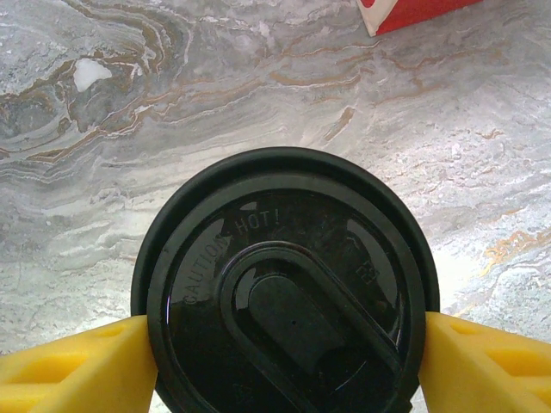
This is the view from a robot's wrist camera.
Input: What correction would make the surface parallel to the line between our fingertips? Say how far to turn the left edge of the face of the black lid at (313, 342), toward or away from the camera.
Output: Turn it 3 deg toward the camera.
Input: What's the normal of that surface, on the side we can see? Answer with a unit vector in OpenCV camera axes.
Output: x=-0.09, y=-0.06, z=-0.99
